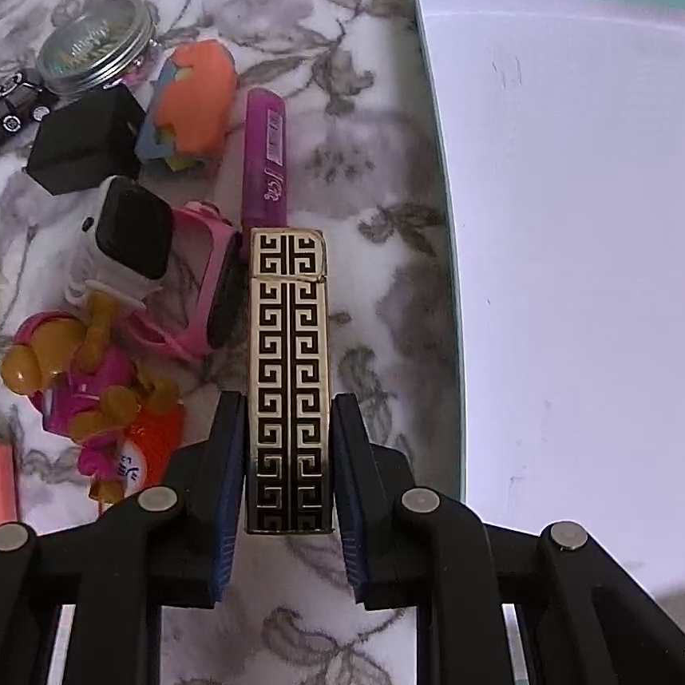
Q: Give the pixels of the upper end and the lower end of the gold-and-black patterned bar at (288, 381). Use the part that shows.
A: (289, 226) and (286, 535)
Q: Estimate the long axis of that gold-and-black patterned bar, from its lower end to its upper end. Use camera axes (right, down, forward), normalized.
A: (-0.04, -0.93, 0.36)
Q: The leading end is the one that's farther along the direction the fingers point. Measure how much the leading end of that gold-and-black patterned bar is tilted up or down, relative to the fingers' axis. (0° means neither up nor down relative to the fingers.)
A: up by 46 degrees
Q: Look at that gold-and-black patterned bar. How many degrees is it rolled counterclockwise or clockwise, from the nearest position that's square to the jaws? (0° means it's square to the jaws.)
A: clockwise by 1 degree
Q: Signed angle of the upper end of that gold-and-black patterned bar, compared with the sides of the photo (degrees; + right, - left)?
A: 1
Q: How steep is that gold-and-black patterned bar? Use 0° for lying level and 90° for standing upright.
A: 7 degrees
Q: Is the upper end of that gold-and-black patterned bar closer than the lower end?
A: nope
